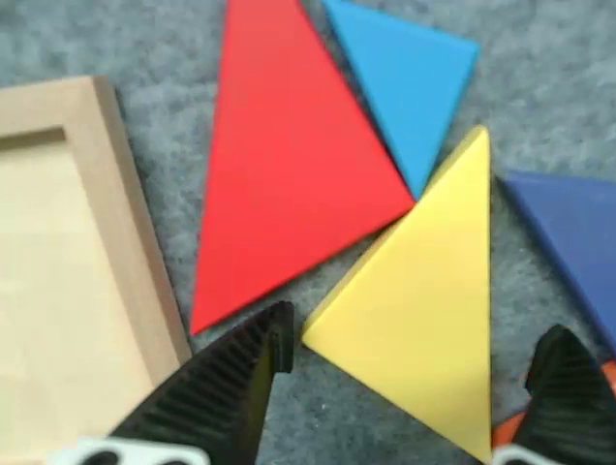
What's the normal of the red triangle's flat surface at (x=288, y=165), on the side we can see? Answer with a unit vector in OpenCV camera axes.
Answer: x=-0.08, y=0.32, z=-0.94
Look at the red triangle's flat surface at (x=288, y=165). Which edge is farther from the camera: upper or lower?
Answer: the lower edge
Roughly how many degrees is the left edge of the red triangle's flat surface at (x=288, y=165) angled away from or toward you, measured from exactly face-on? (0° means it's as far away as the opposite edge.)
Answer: 7° away from me
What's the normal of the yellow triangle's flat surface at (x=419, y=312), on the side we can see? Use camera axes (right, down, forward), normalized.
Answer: x=-0.09, y=0.35, z=-0.93
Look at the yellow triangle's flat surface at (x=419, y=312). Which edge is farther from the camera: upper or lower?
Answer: the lower edge
